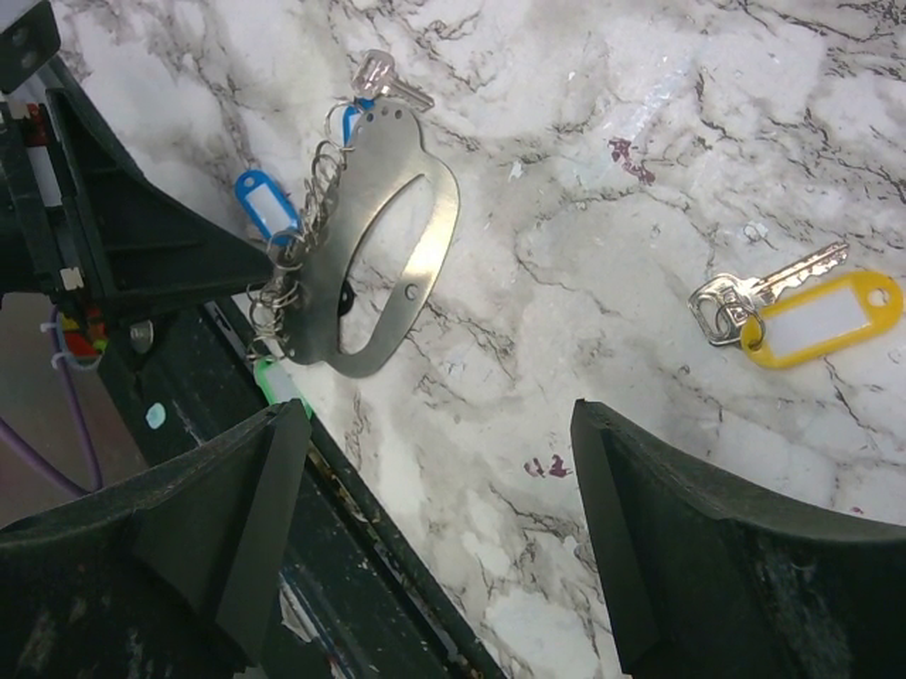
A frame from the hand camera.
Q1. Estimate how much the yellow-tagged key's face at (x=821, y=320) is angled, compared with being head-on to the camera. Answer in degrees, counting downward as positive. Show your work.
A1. Normal (right, down, forward): (-0.49, -0.05, -0.87)
Result: -5

